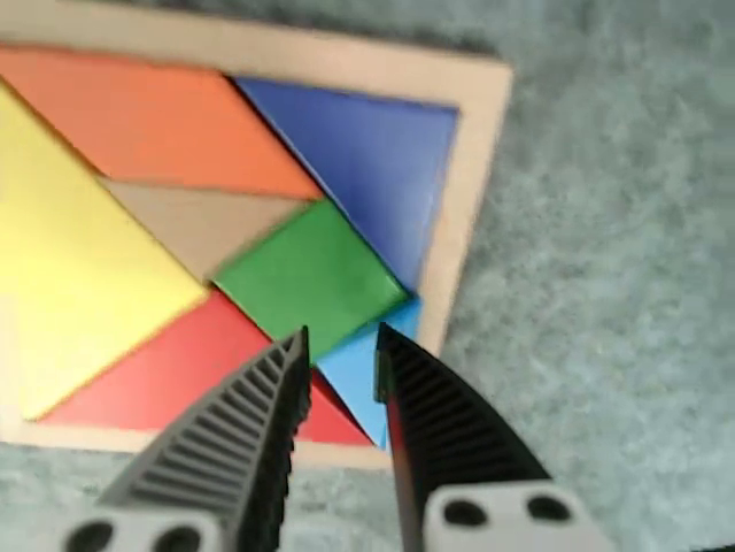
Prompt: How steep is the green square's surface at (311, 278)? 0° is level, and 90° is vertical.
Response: 3°

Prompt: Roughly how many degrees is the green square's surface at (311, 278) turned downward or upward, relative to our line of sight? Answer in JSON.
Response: {"direction": "down", "degrees": 28}

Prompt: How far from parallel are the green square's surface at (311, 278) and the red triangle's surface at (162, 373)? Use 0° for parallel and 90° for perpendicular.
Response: 2°

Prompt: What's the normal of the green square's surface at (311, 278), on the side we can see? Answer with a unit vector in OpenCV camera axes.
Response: (0.08, 0.46, -0.88)

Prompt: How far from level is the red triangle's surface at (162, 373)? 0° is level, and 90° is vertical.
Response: 4°

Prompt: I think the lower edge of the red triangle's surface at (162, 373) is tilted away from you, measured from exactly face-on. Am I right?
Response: Yes

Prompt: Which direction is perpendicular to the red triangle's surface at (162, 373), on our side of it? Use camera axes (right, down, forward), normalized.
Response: (0.06, 0.49, -0.87)

